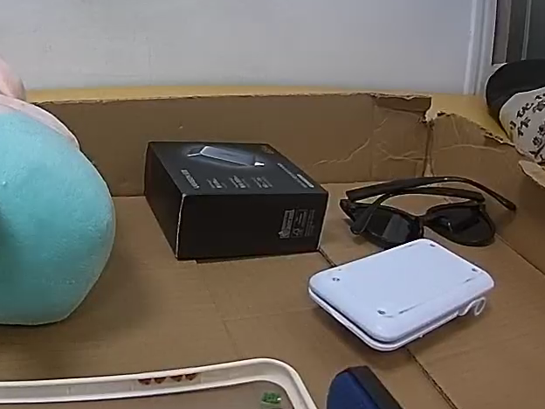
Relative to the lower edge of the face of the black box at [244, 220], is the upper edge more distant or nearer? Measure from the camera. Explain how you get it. Normal (right, down, forward): (0.40, 0.38, -0.83)
Result: nearer
